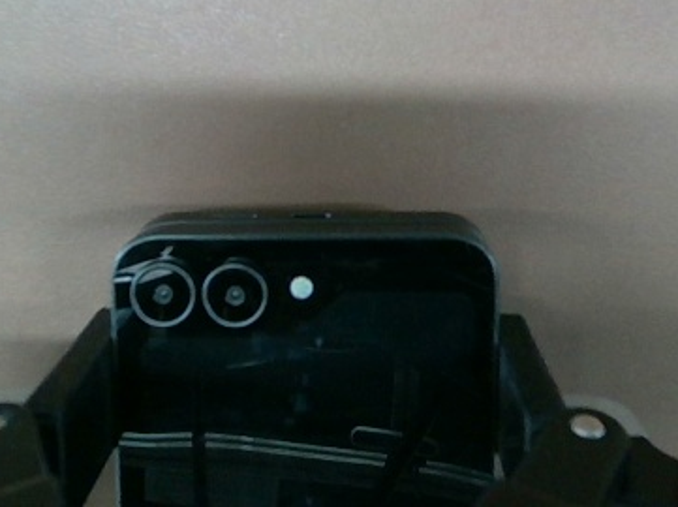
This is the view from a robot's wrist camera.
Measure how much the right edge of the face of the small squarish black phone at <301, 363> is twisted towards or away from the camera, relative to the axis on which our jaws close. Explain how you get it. Normal (right, down, forward): x=-0.01, y=0.29, z=-0.96
Line between the fingertips: x=1.00, y=-0.01, z=-0.03
Result: Away by 1 degree
